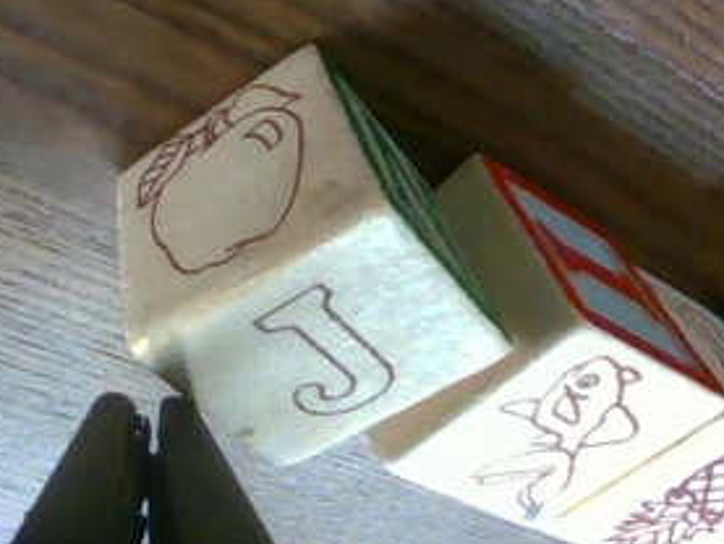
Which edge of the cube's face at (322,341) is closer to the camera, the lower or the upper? upper
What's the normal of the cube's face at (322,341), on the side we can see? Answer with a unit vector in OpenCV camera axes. [0.21, 0.64, -0.74]
